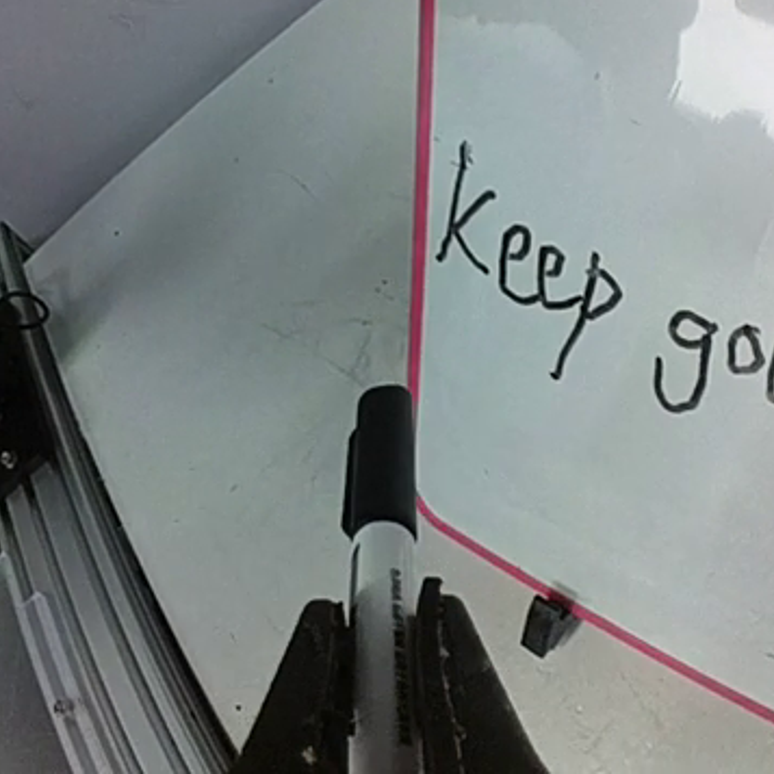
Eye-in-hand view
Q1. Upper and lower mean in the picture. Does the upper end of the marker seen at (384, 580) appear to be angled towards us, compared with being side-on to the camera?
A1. No

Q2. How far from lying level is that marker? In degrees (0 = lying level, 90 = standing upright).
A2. 33°

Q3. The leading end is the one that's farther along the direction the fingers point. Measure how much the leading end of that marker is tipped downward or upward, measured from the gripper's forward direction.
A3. Down by 10°

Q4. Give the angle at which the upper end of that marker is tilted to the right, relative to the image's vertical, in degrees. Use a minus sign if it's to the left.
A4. 1

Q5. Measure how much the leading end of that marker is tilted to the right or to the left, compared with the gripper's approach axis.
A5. Right by 1°

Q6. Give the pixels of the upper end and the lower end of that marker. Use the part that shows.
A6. (386, 386) and (382, 773)

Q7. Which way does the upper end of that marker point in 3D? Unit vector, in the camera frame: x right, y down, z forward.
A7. [0.00, -0.44, 0.90]

